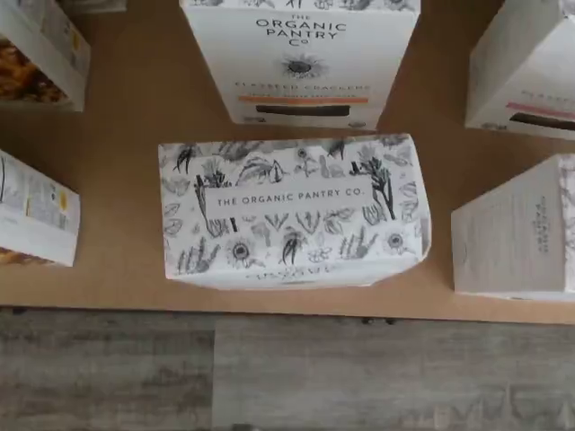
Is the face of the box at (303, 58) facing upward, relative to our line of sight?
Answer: no
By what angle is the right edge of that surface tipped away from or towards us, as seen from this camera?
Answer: 2 degrees towards
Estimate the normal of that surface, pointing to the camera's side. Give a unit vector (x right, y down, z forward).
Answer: [-0.02, 0.99, -0.17]
